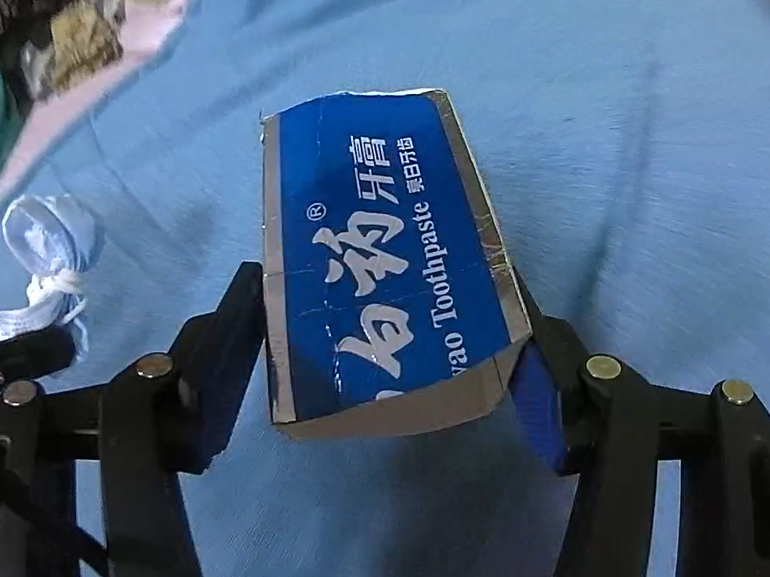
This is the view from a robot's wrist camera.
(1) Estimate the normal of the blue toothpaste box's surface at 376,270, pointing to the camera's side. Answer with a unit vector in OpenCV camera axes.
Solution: (-0.06, -0.38, -0.93)
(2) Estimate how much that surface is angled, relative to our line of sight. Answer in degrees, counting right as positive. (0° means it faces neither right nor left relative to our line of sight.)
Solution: -4
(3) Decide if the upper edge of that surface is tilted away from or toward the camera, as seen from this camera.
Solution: away from the camera
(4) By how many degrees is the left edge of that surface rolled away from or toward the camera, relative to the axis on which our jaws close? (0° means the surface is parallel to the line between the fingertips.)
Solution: away from the camera by 5°
